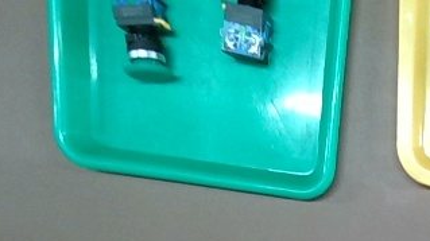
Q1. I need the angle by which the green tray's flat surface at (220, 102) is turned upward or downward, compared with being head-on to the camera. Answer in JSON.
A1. {"direction": "up", "degrees": 7}

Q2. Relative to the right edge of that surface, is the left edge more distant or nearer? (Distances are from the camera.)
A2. more distant

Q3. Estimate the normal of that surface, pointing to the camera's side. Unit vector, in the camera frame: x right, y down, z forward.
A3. (-0.35, -0.09, -0.93)

